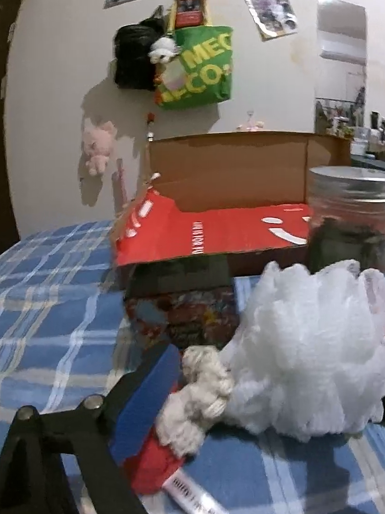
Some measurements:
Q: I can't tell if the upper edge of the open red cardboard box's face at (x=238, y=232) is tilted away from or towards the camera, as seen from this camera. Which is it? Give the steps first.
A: Normal (right, down, forward): x=-0.12, y=-0.90, z=-0.42
Result: Away.
